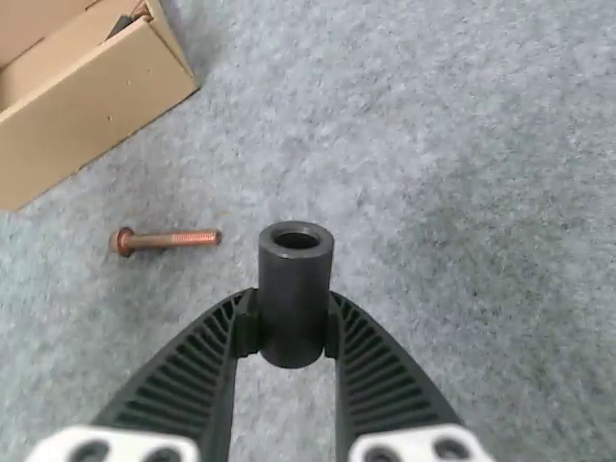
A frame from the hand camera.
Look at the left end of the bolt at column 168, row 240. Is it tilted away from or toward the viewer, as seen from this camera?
Away from the viewer.
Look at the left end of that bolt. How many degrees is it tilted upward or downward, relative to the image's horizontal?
4° downward.
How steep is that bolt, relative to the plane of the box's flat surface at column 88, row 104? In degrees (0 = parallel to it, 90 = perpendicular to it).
28°.
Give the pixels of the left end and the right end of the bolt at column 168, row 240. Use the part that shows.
column 109, row 244 and column 221, row 236
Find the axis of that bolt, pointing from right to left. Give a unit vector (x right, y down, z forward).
x=-0.97, y=0.07, z=0.25
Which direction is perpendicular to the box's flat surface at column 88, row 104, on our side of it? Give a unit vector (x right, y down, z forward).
x=0.43, y=0.79, z=-0.45
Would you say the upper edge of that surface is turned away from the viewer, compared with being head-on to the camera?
No.
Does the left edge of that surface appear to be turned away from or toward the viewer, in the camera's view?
Toward the viewer.
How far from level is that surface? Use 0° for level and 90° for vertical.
88°.
